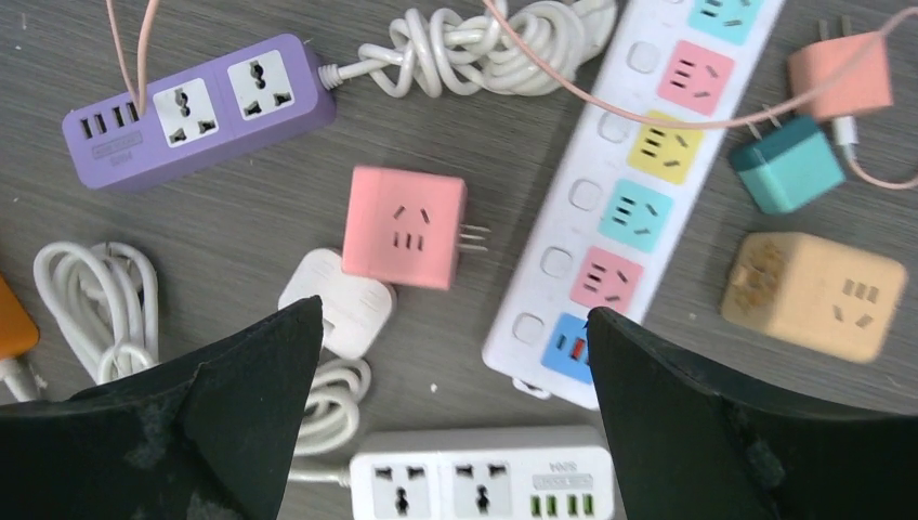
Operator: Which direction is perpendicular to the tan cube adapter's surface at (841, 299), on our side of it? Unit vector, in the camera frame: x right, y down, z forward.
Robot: [-0.07, 0.04, -1.00]
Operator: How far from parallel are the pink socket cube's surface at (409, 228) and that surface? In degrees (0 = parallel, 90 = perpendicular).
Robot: 0°
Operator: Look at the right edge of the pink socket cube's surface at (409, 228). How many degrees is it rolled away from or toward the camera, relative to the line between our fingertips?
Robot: Toward by 3°
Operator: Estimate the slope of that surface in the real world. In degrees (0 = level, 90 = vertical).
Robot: 1°
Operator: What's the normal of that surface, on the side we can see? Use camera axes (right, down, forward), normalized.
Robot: [-0.06, 0.04, -1.00]
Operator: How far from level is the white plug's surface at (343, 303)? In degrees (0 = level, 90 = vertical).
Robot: 1°
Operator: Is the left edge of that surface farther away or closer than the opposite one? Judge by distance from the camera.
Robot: Farther away
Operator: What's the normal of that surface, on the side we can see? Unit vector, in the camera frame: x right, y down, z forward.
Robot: [-0.08, 0.06, -1.00]
